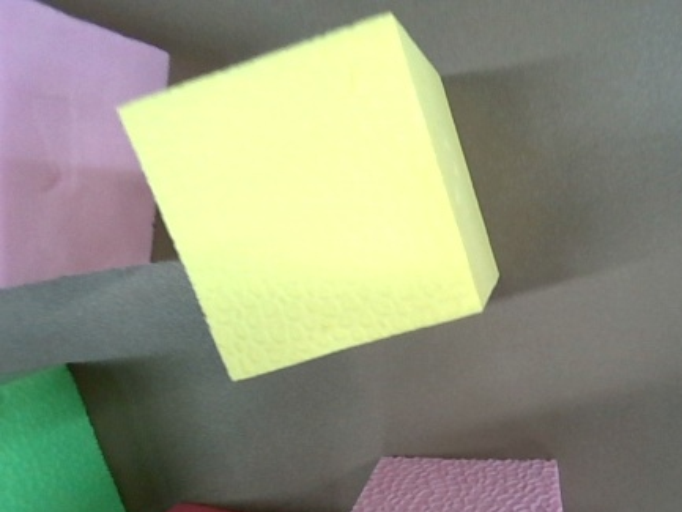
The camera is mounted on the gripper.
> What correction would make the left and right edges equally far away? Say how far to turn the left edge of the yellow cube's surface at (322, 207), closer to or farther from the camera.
Turn it closer to the camera by 18 degrees.
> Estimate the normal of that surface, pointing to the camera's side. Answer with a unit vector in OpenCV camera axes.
[-0.29, 0.09, -0.95]
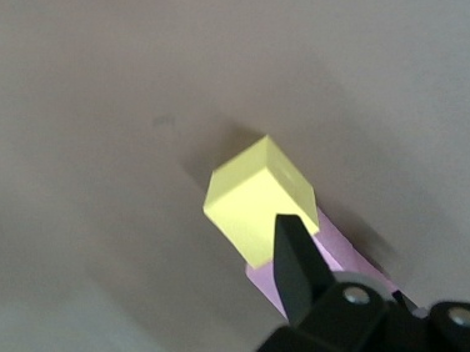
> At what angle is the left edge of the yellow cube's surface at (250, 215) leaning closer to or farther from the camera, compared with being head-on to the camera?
Farther by 3 degrees.
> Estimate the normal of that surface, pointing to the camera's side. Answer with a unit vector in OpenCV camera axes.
[-0.07, 0.44, -0.89]
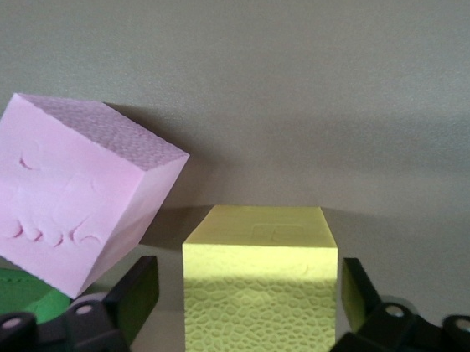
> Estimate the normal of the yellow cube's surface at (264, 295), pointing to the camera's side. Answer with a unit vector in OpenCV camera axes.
[-0.14, 0.16, -0.98]
